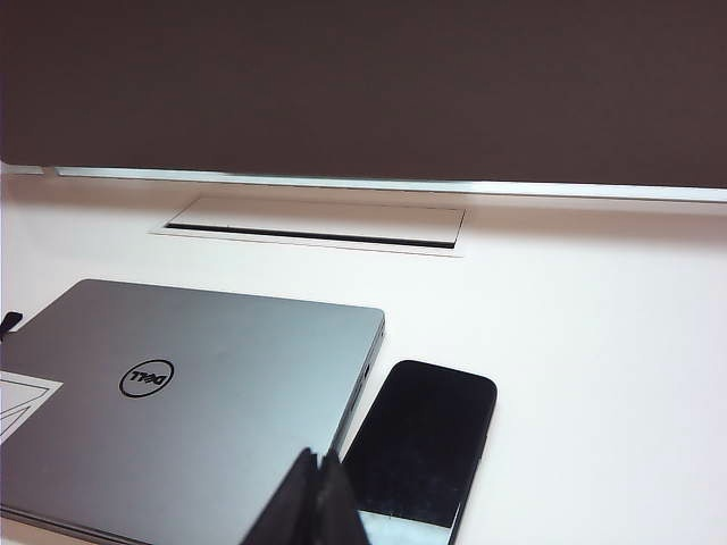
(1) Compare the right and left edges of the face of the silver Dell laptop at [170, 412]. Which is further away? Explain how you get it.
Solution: Normal (right, down, forward): [-0.09, -0.83, -0.55]
Result: left
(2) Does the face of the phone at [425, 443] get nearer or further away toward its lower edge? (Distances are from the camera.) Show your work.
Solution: Normal (right, down, forward): [-0.08, -0.84, -0.53]
Result: nearer
